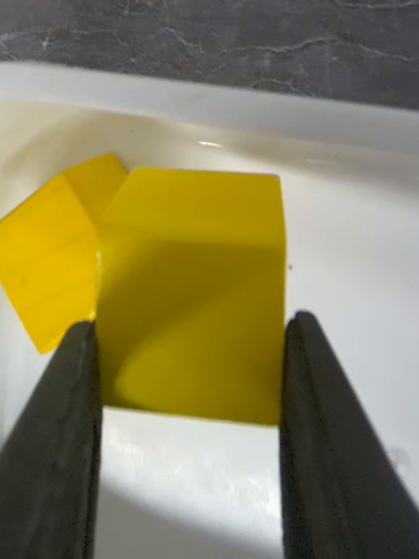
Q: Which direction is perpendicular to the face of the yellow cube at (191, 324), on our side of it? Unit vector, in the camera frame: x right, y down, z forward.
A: (-0.08, 0.35, -0.93)
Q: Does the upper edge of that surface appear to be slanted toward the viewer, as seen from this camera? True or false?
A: true
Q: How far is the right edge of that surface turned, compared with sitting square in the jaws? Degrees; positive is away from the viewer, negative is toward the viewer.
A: -7
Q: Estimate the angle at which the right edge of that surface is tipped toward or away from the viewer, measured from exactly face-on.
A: toward the viewer by 7°
